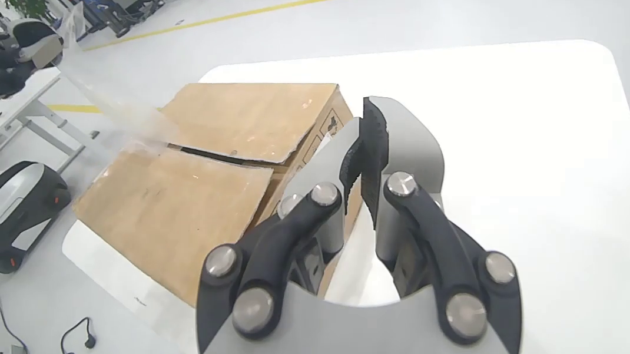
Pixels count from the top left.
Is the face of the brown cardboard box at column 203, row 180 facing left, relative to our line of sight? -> Yes
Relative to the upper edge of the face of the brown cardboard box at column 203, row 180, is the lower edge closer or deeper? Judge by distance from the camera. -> Closer
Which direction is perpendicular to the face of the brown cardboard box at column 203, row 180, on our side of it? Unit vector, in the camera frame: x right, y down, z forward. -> x=-0.45, y=-0.51, z=-0.73
